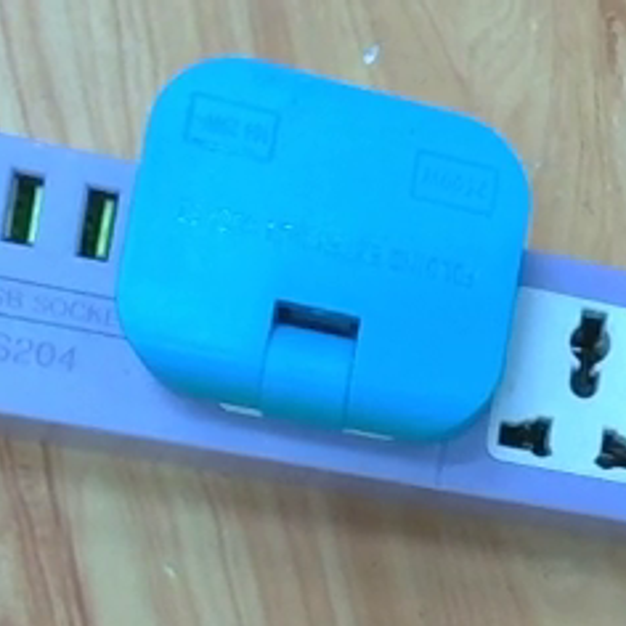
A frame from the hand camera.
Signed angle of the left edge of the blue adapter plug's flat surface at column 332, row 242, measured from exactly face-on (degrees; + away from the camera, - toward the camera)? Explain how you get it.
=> Normal (right, down, forward): x=-0.02, y=-0.24, z=-0.97
Result: 0
